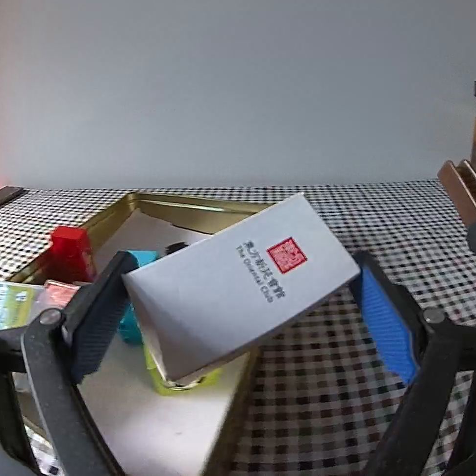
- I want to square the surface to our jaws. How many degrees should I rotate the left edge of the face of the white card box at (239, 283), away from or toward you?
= Turn it 2 degrees toward me
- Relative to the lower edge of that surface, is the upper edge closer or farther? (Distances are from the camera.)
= Farther
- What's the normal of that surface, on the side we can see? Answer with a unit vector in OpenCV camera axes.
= (-0.02, -0.38, -0.92)
